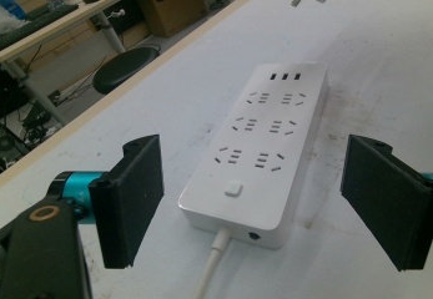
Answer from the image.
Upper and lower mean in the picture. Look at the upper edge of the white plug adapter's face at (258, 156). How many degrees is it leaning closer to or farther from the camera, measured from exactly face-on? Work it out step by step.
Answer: Normal (right, down, forward): x=-0.28, y=-0.68, z=-0.68
Result: 42° farther from the camera
